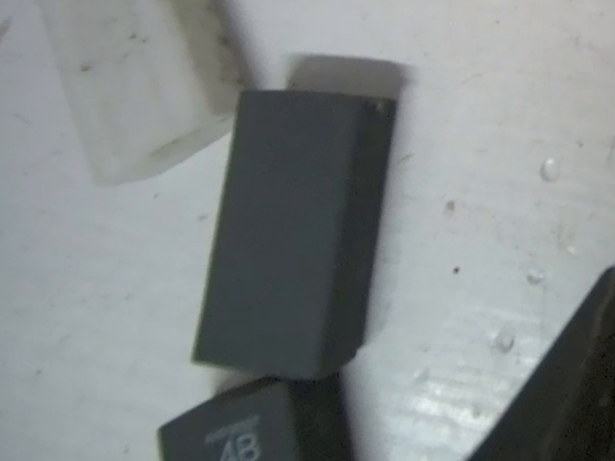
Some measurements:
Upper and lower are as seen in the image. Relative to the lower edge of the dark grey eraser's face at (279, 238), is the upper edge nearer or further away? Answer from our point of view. nearer
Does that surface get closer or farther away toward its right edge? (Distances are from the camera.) closer
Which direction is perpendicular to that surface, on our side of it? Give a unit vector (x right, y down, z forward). (-0.62, 0.17, -0.77)
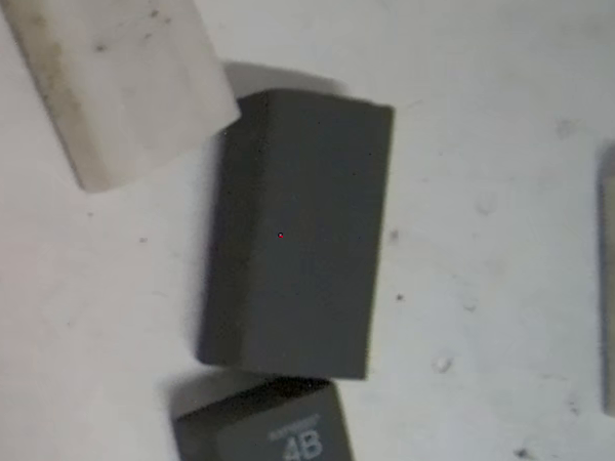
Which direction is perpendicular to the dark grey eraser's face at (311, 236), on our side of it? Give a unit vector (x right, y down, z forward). (0.70, -0.03, -0.72)
